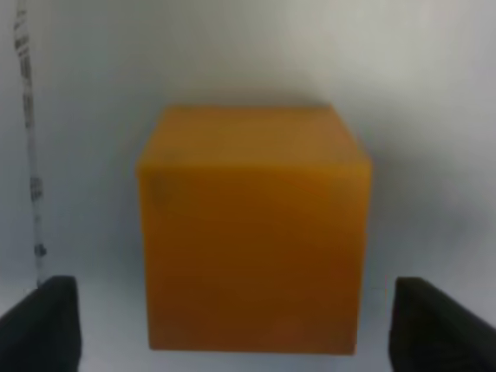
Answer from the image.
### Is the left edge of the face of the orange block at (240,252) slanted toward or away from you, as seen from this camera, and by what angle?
0 degrees

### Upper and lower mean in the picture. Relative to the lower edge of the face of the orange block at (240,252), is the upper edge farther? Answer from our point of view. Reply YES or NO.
NO

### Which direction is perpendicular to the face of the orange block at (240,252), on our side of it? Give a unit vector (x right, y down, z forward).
[0.01, 0.36, -0.93]

